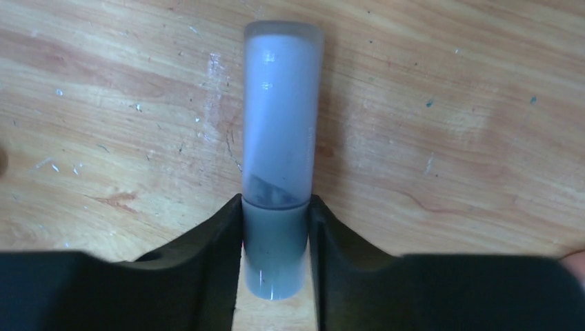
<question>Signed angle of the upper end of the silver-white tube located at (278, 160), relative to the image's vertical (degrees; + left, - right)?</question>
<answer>0</answer>
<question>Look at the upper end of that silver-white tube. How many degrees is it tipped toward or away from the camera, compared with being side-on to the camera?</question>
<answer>18 degrees toward</answer>
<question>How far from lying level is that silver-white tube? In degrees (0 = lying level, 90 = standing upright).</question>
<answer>1 degree</answer>
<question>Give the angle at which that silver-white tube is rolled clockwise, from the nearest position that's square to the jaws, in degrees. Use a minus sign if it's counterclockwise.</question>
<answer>1</answer>
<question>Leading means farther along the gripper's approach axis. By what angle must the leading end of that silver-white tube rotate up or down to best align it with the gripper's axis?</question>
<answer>turn it 55 degrees down</answer>
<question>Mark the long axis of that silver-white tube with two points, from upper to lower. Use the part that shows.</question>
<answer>(280, 20) and (277, 299)</answer>
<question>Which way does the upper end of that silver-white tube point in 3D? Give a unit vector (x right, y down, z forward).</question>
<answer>[0.02, -0.96, -0.26]</answer>
